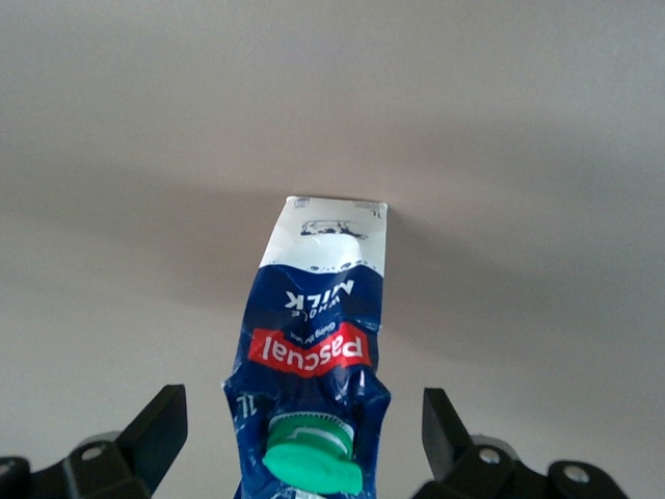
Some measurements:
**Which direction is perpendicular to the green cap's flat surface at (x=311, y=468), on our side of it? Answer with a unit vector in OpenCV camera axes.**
(-0.12, 0.41, -0.91)

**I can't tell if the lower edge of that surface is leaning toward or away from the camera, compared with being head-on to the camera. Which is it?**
Away from the camera

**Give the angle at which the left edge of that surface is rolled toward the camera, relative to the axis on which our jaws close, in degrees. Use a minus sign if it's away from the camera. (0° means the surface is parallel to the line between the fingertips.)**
-7

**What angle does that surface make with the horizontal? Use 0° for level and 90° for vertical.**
3 degrees

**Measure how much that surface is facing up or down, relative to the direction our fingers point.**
18 degrees down

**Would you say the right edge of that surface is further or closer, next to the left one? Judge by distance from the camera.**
Closer

